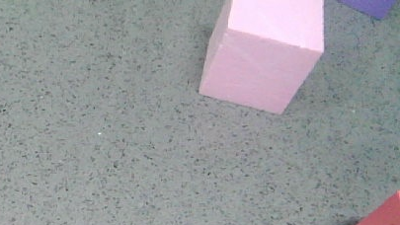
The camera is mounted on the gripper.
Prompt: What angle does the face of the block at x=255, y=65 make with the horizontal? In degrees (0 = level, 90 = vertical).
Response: 90°

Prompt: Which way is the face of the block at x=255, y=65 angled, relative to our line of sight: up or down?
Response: Down

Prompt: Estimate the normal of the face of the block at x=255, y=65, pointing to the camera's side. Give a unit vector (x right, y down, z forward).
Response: [-0.13, 0.69, -0.71]

